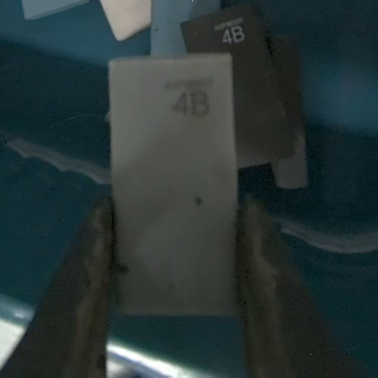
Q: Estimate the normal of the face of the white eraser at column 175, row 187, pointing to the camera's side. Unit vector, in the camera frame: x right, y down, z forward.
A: (0.01, 0.28, -0.96)
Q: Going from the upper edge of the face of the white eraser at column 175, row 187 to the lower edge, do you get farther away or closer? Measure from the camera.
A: farther away
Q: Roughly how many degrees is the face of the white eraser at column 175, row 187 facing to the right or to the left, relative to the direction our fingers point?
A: 2 degrees left
